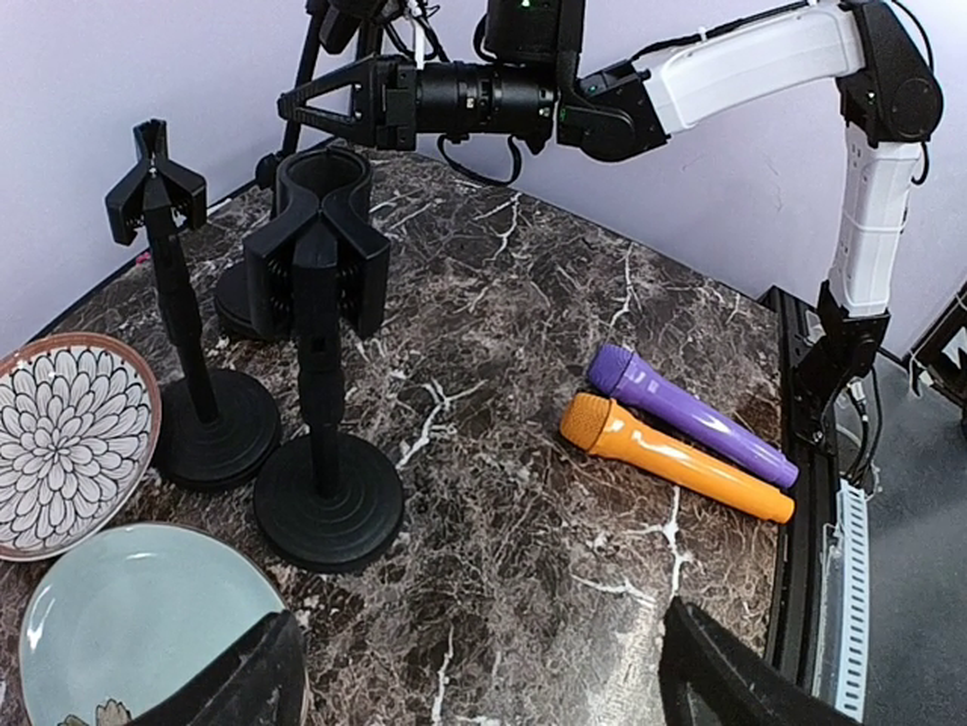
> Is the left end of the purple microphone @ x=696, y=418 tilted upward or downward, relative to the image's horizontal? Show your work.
Ends: left x=594, y=359; right x=795, y=480
Result: Up.
